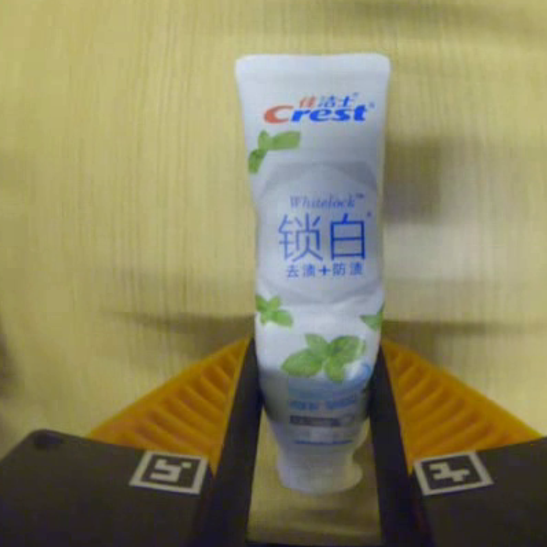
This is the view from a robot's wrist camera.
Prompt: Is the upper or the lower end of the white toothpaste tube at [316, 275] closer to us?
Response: upper

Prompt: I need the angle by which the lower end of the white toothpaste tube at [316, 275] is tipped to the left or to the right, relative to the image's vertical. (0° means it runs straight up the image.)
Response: 1 degree left

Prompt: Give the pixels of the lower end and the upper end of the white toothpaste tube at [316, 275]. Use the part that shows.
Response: [313, 494] and [318, 53]

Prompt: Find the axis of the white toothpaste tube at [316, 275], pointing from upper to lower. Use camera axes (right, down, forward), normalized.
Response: (0.00, 0.98, 0.19)

